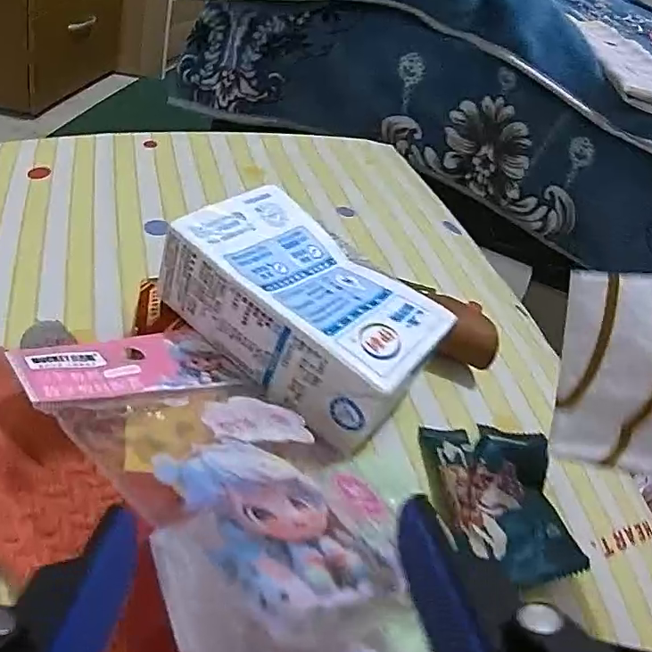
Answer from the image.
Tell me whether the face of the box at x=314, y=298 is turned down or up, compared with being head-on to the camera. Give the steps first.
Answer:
Normal (right, down, forward): (0.42, -0.68, -0.60)
Result: Up
